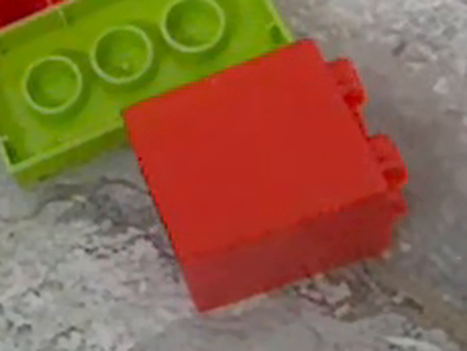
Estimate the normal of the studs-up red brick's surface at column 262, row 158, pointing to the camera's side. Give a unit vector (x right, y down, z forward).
x=-0.07, y=-0.34, z=-0.94

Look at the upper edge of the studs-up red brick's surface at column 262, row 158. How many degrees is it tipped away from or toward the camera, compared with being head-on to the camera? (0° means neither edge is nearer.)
Away from the camera by 21 deg.

